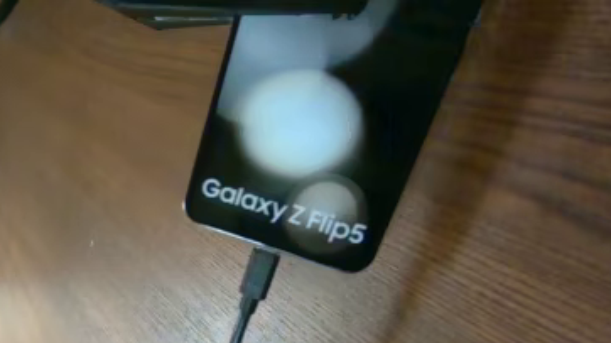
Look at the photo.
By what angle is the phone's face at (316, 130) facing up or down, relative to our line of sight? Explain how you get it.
Normal (right, down, forward): (-0.13, -0.06, -0.99)
Result: 7 degrees up
